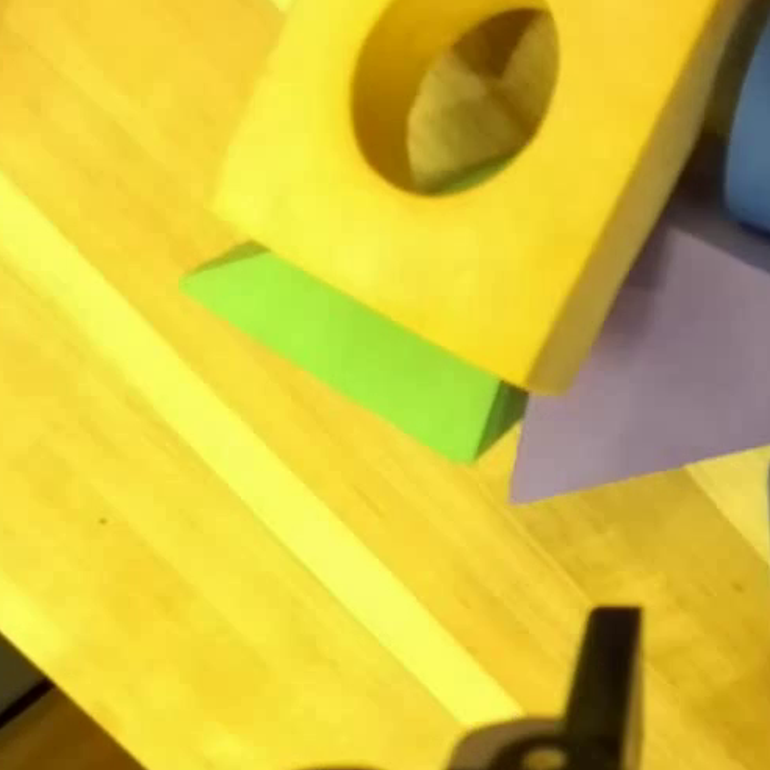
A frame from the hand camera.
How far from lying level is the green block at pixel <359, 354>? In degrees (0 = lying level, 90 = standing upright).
0°

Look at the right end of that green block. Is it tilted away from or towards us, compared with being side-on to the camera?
towards

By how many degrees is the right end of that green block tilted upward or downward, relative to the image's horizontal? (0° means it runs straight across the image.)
down by 32°

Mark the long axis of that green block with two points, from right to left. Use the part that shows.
<503, 443> and <199, 255>

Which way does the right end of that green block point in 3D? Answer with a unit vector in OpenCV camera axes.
[0.79, 0.49, -0.37]

